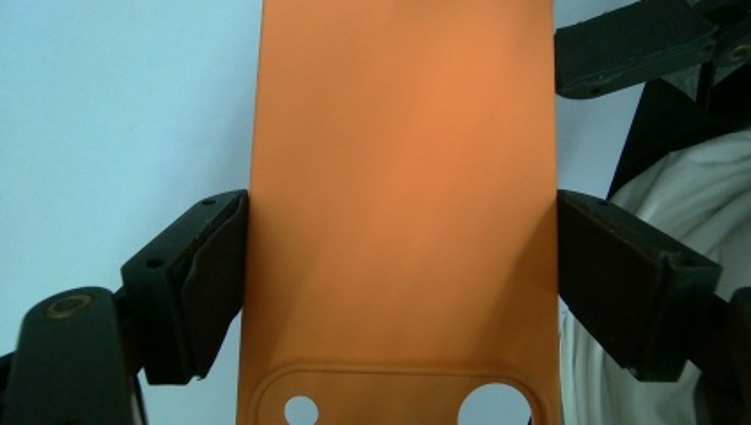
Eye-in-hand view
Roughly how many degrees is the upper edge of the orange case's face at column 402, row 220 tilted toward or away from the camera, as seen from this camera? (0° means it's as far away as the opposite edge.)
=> 5° away from the camera
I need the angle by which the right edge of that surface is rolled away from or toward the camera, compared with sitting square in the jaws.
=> 1° away from the camera
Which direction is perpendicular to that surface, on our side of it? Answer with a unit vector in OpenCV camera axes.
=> (0.02, -0.11, -0.99)
